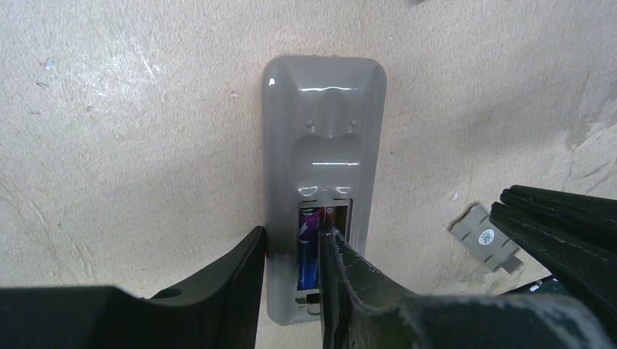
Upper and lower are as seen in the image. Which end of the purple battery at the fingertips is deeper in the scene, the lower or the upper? The lower end
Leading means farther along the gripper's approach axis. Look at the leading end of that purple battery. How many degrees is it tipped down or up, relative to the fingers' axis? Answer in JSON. {"direction": "up", "degrees": 64}
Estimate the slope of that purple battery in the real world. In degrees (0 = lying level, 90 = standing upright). 1 deg
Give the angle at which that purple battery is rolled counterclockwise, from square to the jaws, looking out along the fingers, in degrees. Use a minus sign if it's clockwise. -2
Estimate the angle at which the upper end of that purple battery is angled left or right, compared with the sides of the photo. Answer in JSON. {"direction": "right", "degrees": 2}
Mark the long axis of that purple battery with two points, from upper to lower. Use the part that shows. (x=309, y=207) and (x=306, y=290)
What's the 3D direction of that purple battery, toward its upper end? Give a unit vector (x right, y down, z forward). x=0.04, y=-0.93, z=-0.37
